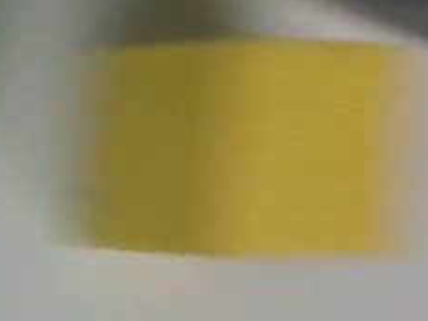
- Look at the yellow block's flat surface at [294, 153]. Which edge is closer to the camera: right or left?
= the left edge
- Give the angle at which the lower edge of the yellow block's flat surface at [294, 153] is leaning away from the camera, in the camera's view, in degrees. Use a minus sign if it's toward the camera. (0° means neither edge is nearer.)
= 4
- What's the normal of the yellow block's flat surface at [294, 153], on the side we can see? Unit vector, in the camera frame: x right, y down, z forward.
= x=0.65, y=0.05, z=-0.76
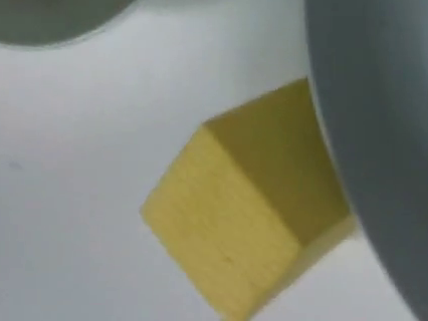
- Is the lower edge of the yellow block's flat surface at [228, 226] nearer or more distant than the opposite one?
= more distant
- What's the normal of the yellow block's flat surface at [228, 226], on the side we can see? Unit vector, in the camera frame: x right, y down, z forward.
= x=-0.69, y=0.34, z=-0.64
